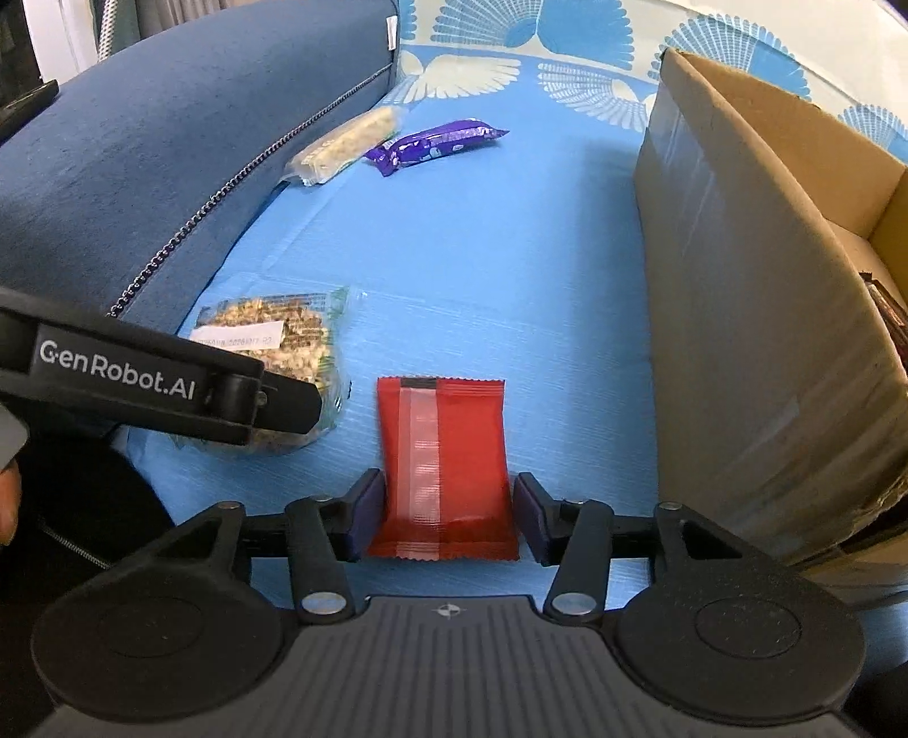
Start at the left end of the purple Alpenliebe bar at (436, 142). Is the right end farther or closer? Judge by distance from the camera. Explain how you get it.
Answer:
Ends: right (506, 124); left (368, 164)
Axis, left to right (right, down, forward): [0.91, -0.39, 0.13]
Result: Farther
